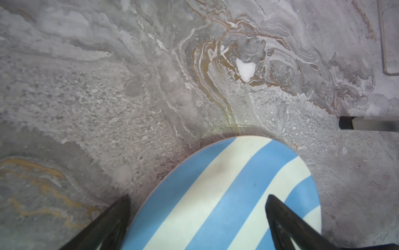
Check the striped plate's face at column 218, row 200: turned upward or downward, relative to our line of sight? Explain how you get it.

Normal (right, down, forward): (0.36, 0.09, -0.93)
Result: Down

